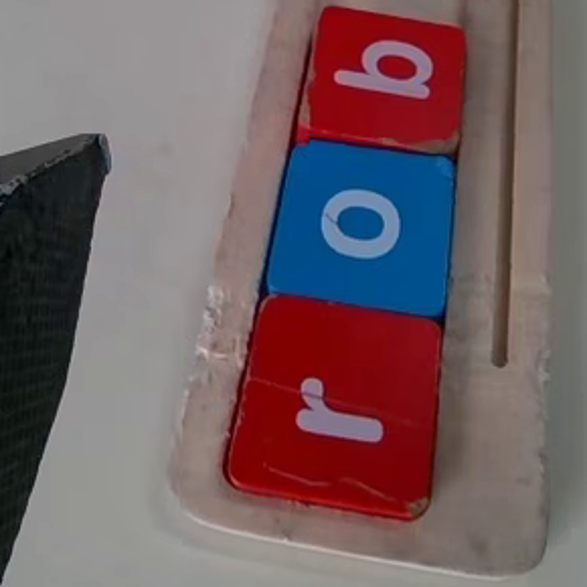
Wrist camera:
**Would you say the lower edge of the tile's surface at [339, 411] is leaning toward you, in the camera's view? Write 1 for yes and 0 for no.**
1

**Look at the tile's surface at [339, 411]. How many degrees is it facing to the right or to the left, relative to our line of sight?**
Right by 3 degrees

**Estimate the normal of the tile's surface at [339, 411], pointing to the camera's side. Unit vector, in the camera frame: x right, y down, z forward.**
x=0.00, y=-0.32, z=-0.95

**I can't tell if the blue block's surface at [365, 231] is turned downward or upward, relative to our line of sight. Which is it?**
Up

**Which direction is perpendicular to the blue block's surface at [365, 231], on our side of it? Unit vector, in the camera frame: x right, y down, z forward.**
x=0.00, y=-0.33, z=-0.94

